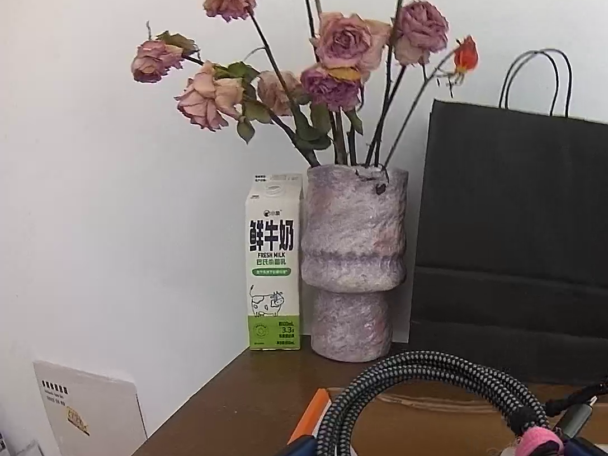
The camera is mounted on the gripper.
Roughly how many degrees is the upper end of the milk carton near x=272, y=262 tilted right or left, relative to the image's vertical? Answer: Left by 2°.
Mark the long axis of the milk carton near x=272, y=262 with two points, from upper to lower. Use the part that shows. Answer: x=271, y=174 and x=277, y=350
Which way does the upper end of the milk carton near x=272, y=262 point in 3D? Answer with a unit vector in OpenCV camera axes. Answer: x=-0.02, y=-1.00, z=-0.06
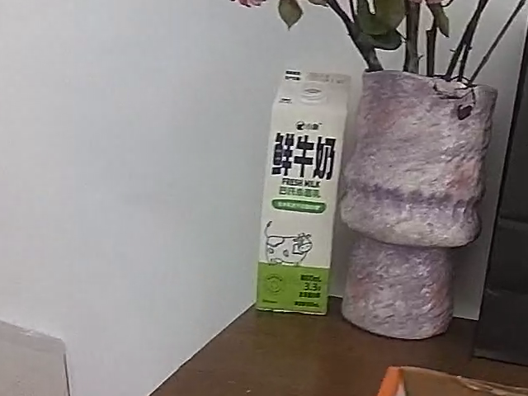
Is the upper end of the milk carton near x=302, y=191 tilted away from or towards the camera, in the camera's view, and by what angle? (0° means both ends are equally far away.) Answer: Towards by 9°.
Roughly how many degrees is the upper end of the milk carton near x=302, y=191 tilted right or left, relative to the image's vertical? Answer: Right by 5°.
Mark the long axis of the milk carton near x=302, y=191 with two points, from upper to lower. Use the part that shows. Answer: x=315, y=72 and x=294, y=312
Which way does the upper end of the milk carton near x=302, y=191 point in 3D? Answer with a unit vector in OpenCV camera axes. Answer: x=0.06, y=-0.99, z=-0.16
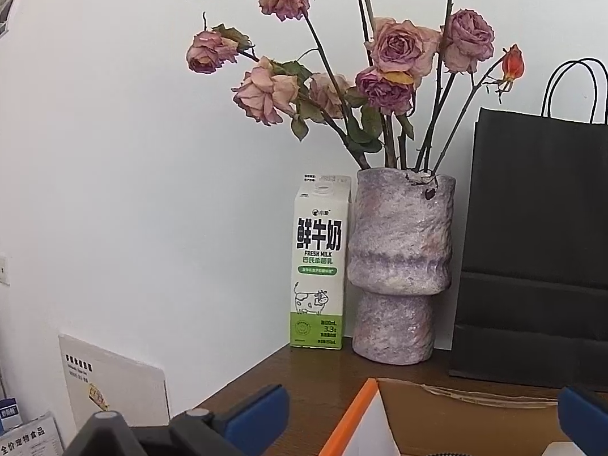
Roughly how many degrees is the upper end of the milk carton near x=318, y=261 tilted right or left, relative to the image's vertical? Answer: Right by 4°.
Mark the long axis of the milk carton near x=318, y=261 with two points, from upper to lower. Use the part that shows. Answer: x=326, y=174 and x=314, y=347
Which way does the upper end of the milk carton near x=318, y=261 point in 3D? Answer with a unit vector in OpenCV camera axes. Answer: x=0.07, y=-1.00, z=-0.04
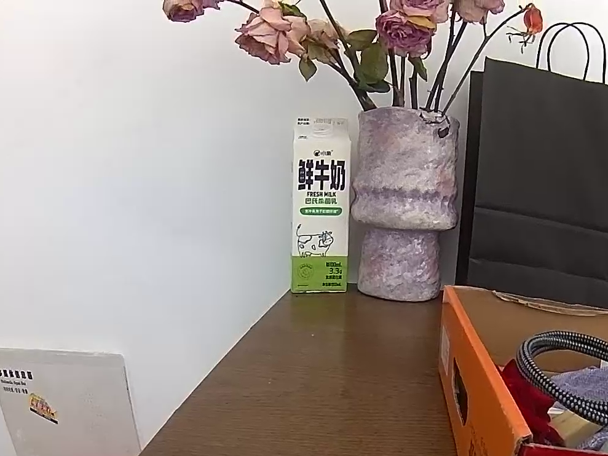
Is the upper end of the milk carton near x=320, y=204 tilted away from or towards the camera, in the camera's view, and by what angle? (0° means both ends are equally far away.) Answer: Towards by 2°.
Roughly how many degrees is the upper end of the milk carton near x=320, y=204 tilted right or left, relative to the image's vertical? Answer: Right by 1°.
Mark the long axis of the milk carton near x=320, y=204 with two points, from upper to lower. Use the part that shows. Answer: x=322, y=117 and x=318, y=291
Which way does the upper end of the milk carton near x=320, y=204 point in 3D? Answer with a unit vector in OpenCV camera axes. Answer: x=0.00, y=-1.00, z=-0.08
